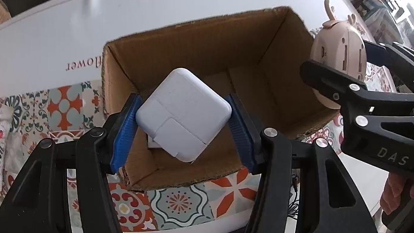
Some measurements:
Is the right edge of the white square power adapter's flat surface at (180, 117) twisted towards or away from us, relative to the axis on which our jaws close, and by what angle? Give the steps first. Normal (right, down, forward): x=0.13, y=0.04, z=-0.99
Line between the fingertips: x=0.99, y=-0.02, z=0.14
Result: 1° towards
